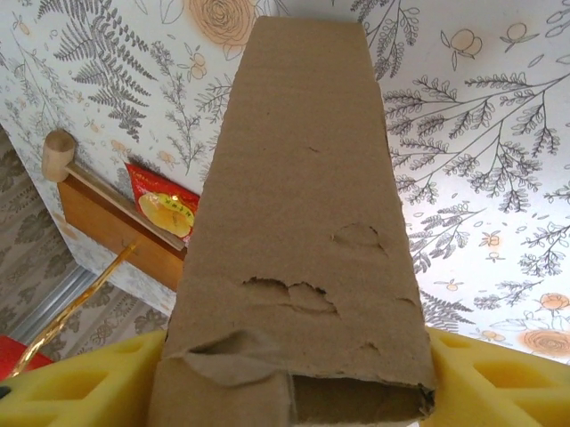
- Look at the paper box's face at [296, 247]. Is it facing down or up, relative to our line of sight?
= up
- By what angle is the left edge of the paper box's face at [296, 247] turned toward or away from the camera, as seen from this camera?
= 5 degrees toward
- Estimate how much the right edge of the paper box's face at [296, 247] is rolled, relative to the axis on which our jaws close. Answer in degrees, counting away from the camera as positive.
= 4
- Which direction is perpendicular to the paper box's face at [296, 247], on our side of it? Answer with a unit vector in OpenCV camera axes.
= [0.05, -0.61, -0.79]
